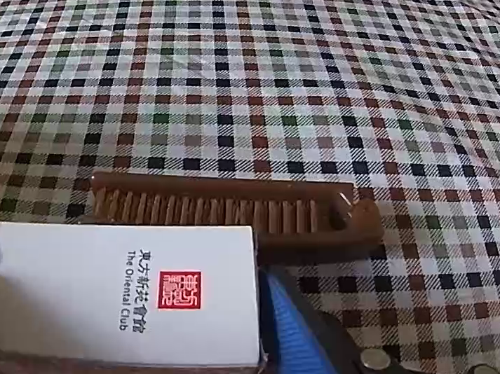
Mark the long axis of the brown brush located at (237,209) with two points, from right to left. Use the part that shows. (384,224) and (89,189)
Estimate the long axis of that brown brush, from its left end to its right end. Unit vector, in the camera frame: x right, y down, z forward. (0.99, 0.11, 0.03)
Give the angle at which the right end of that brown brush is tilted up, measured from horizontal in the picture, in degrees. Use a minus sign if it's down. -7
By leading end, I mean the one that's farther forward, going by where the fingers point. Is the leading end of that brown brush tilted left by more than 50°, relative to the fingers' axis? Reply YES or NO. YES
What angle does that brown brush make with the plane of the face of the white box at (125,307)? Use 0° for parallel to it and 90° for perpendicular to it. 3°.
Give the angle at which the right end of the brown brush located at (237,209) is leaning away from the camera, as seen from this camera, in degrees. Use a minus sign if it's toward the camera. 1
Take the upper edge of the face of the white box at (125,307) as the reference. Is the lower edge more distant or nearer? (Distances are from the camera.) Nearer.
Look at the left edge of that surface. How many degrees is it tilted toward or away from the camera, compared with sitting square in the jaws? Away by 6°.
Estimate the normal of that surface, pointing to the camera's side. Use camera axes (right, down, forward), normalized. (0.14, -0.59, -0.80)
